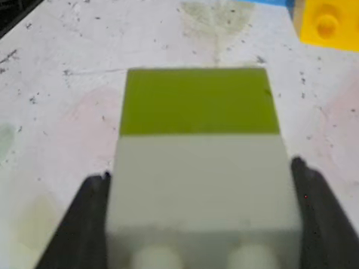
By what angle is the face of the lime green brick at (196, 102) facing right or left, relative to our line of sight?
1 deg left
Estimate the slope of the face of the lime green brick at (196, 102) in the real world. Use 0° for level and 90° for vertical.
74 deg
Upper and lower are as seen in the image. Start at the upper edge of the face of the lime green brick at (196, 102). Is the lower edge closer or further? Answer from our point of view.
closer
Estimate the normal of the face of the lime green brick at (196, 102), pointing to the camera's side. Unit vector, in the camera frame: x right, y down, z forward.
(-0.03, -0.70, -0.72)
